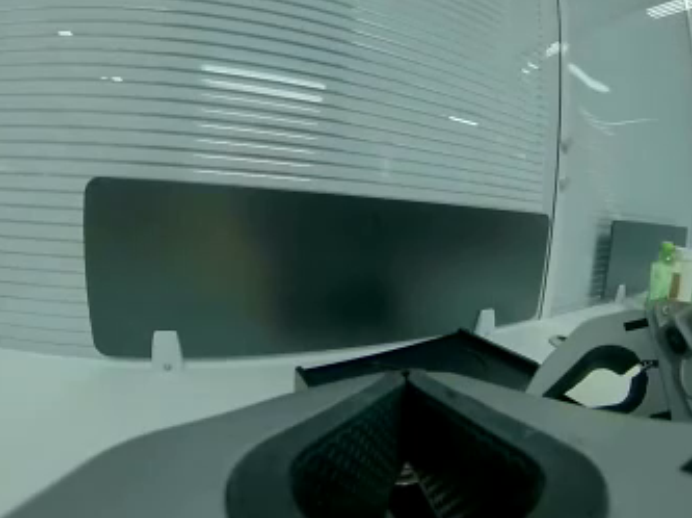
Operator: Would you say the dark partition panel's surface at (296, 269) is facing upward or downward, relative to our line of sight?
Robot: down
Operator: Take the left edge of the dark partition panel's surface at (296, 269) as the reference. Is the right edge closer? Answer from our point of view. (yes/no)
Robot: no
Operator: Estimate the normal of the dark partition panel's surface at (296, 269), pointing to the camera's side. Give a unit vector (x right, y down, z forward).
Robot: [0.29, 0.23, -0.93]
